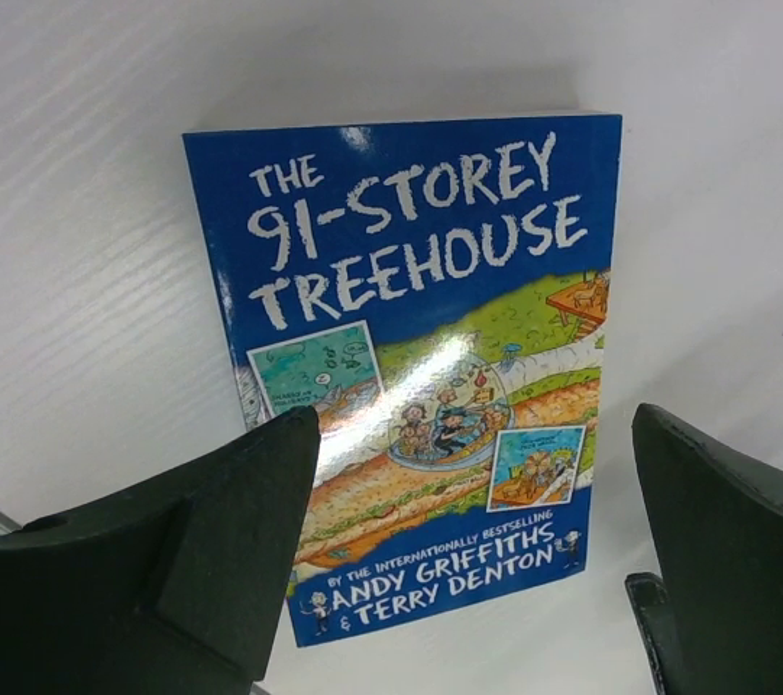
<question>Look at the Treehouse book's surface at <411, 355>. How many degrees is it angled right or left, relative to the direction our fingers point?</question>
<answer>right by 19 degrees</answer>
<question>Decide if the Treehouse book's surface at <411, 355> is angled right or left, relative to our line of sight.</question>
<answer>right</answer>
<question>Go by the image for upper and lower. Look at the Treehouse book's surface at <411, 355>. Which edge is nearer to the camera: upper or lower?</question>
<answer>the upper edge</answer>
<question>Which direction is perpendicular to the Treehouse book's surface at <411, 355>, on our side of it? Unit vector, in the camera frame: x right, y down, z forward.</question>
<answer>x=0.16, y=0.39, z=-0.91</answer>
